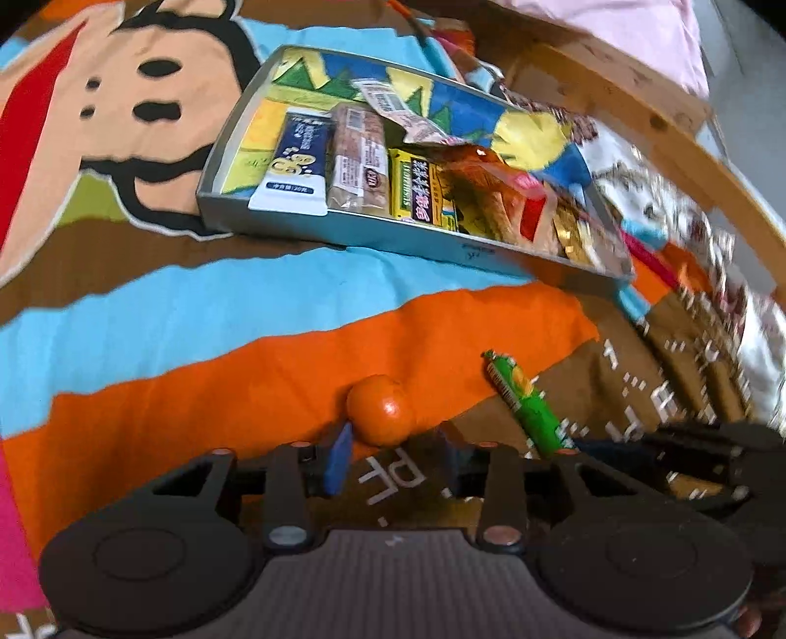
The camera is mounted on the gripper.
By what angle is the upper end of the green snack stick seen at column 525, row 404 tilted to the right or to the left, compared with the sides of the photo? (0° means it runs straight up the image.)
Left by 34 degrees
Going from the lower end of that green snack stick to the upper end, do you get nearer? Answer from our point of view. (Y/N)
N
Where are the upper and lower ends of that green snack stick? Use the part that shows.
column 488, row 349 and column 561, row 458
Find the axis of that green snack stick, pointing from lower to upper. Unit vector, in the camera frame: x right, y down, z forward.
x=-0.44, y=-0.72, z=0.53
